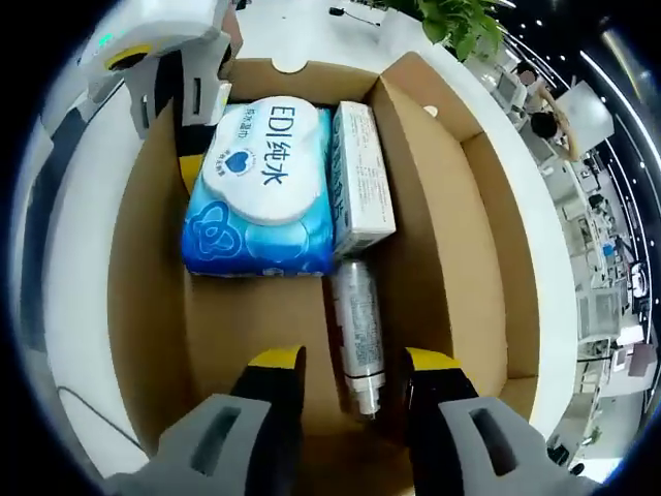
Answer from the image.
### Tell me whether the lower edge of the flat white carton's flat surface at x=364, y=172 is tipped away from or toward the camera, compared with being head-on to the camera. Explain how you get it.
Normal (right, down, forward): (0.20, -0.28, -0.94)
Result: Toward

